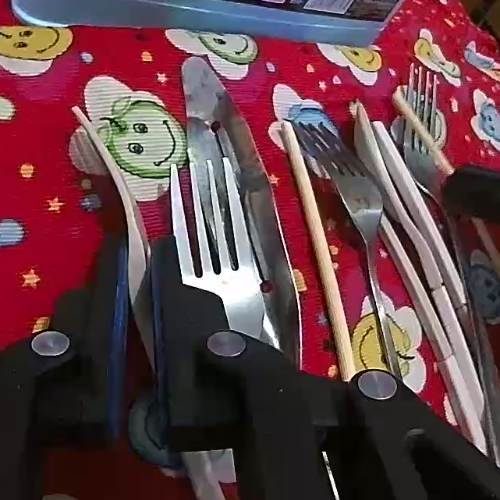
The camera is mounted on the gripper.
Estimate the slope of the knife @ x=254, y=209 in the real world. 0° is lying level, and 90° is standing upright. 3°
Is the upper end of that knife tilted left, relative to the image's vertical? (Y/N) Y
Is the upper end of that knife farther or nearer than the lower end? farther
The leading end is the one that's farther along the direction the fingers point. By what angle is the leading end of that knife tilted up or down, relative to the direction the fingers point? up by 43°
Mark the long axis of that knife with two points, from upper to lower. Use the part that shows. x=198, y=55 and x=304, y=364
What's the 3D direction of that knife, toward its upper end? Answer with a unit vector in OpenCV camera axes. (-0.30, -0.93, 0.22)
